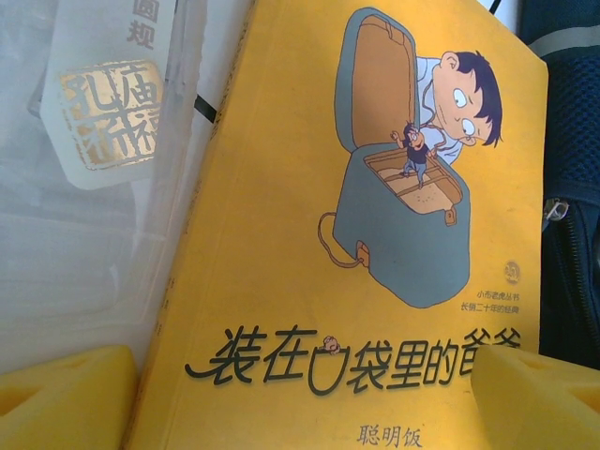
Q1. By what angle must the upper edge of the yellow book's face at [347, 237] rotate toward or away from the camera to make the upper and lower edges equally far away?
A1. turn it 2° toward the camera

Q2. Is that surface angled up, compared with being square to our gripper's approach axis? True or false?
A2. true

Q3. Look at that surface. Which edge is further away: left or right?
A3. right

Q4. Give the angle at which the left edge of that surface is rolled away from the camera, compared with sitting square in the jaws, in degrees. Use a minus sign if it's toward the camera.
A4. -29

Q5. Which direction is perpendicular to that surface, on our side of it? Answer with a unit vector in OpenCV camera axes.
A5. [0.48, -0.06, -0.87]

